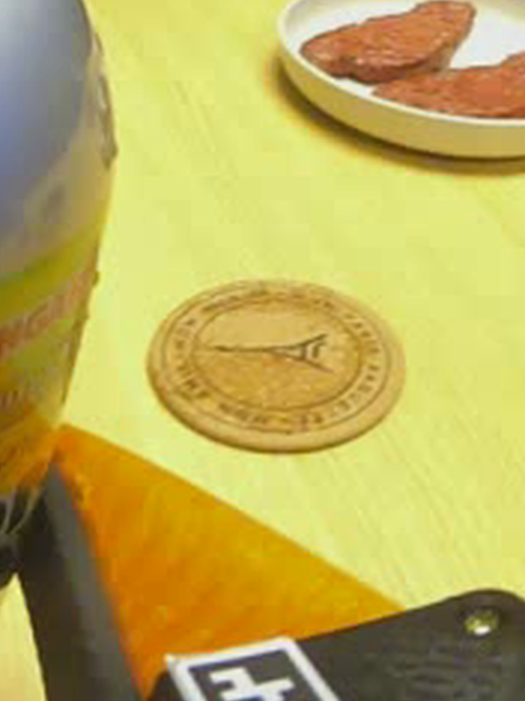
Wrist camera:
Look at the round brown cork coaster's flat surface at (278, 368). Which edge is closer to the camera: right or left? the left edge
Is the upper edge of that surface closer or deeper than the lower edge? deeper
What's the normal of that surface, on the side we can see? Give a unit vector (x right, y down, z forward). (0.15, -0.69, -0.71)
